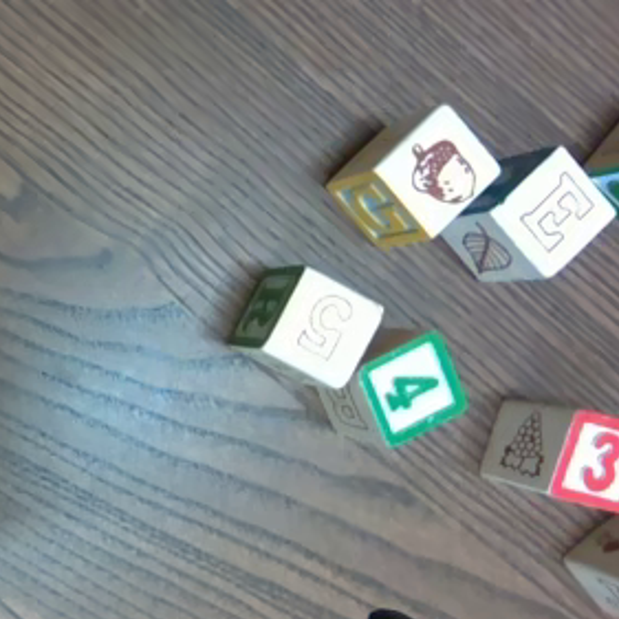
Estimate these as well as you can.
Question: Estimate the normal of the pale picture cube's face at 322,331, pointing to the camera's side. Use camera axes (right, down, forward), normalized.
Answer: [0.45, 0.03, -0.89]

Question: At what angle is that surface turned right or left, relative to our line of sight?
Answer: right by 28°

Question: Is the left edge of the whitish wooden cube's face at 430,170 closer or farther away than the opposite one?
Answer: closer

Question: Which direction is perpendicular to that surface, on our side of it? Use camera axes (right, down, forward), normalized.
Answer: [0.47, -0.01, -0.88]

